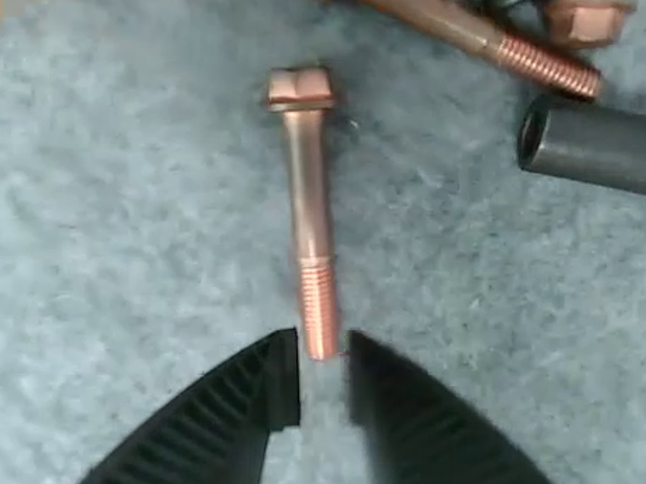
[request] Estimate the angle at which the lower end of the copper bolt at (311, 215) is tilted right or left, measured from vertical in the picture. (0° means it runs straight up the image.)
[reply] 4° right
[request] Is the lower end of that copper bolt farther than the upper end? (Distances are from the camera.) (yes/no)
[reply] yes
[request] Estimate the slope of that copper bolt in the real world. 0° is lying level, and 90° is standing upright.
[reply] 4°
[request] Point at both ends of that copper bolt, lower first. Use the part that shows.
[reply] (321, 360) and (301, 67)
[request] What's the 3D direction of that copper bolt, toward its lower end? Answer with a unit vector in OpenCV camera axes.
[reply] x=0.06, y=0.95, z=0.31
